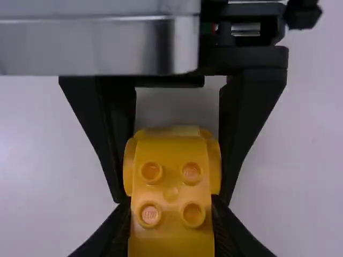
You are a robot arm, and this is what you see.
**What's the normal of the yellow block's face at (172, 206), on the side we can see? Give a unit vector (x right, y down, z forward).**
[-0.01, -0.40, -0.92]

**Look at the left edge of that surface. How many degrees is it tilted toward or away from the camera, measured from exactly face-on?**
0°.

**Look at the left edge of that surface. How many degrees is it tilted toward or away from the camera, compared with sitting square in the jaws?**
0°.

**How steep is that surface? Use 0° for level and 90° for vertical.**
4°.

